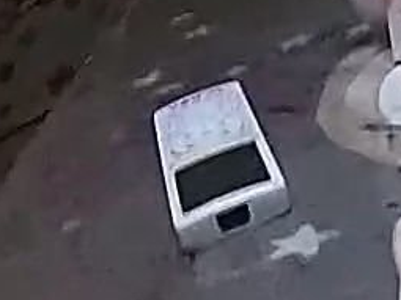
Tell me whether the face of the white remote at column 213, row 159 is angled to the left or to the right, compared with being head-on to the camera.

left

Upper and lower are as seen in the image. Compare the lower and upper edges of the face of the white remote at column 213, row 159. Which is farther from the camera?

upper

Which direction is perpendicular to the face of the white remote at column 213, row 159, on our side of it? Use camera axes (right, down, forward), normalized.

[-0.30, -0.90, -0.32]

